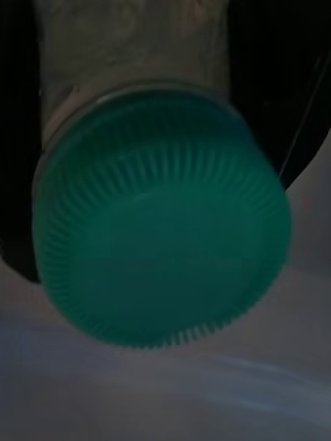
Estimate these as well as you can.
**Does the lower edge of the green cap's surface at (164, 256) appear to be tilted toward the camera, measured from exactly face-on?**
no

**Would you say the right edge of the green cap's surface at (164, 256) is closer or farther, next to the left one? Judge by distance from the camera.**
farther

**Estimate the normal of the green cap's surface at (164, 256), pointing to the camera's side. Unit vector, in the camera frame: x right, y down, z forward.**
(0.21, 0.46, -0.87)

